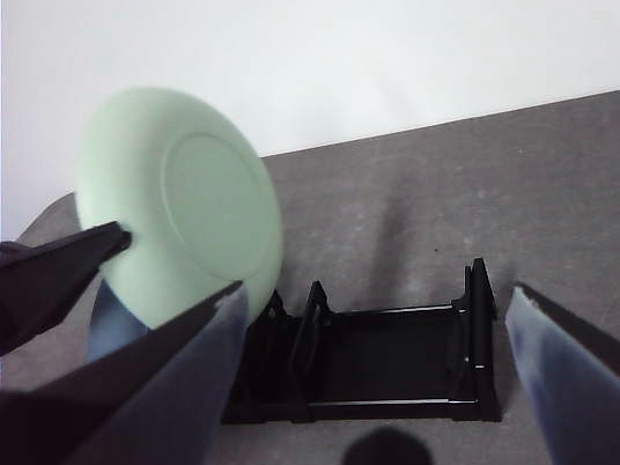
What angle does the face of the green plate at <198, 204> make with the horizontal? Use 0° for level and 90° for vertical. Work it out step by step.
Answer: Normal (right, down, forward): (0.82, -0.22, -0.52)
Up: (-0.36, -0.72, -0.59)
Result: 80°
